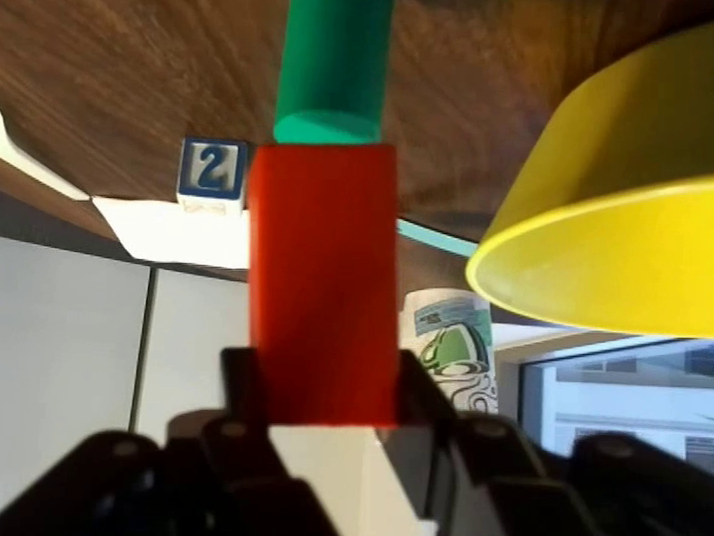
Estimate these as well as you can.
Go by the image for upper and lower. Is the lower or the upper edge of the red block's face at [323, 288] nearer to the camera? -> lower
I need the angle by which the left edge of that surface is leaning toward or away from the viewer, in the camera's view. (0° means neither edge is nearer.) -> 2° toward
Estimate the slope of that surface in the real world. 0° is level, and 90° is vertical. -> 86°
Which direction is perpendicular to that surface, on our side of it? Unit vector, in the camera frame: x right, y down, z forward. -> x=0.08, y=-0.22, z=-0.97
